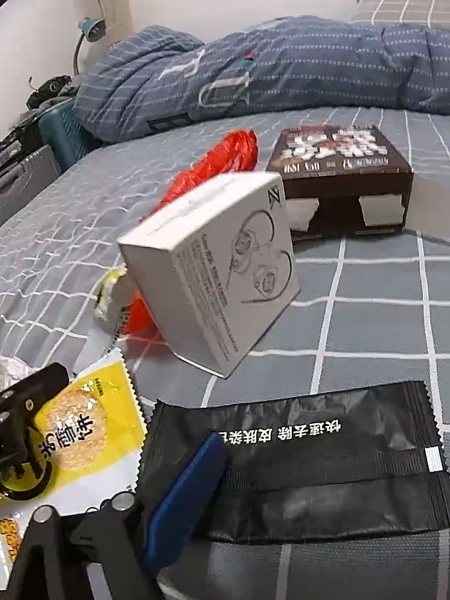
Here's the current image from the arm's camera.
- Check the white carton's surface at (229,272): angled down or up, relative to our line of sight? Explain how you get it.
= Normal (right, down, forward): (0.70, 0.24, -0.68)
Result: down
